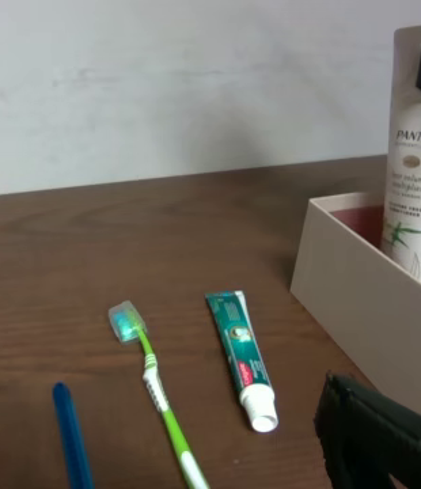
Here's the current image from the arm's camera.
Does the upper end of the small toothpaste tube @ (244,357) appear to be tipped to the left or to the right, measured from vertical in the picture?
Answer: to the left
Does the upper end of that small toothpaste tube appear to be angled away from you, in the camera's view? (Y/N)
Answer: Y
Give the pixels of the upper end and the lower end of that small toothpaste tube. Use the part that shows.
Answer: (223,290) and (268,431)
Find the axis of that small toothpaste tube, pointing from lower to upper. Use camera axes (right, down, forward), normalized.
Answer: x=-0.17, y=-0.52, z=0.84
